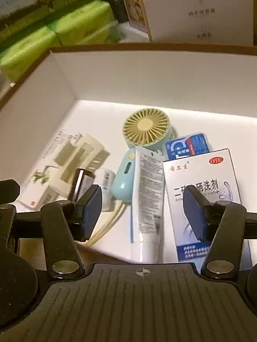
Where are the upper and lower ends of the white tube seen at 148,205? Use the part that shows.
150,146 and 146,263
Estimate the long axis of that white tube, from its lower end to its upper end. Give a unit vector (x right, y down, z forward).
(0.07, -0.84, 0.54)
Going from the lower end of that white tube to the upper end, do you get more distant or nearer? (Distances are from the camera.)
more distant
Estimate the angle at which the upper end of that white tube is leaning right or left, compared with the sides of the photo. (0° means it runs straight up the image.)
right by 2°
